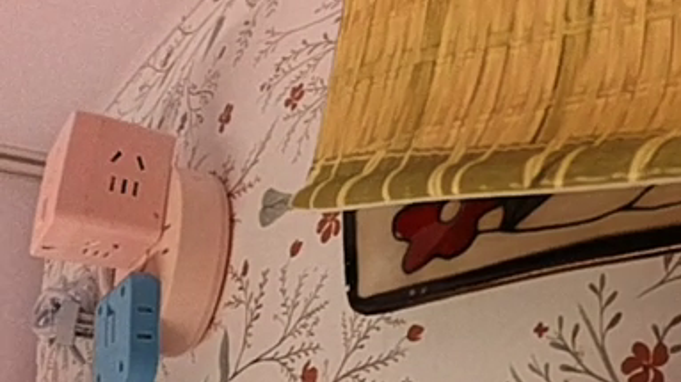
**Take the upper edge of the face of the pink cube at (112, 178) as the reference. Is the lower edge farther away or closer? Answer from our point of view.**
closer

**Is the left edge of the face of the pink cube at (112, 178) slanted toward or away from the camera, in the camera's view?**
toward

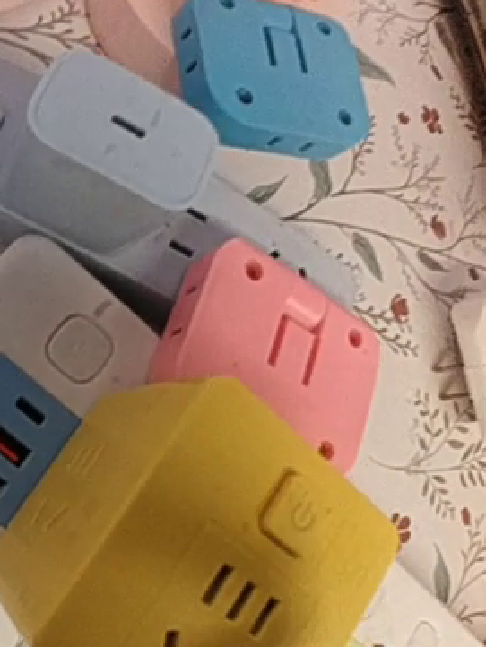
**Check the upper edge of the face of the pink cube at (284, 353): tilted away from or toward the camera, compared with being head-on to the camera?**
away

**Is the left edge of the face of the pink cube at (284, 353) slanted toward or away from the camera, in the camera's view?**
toward

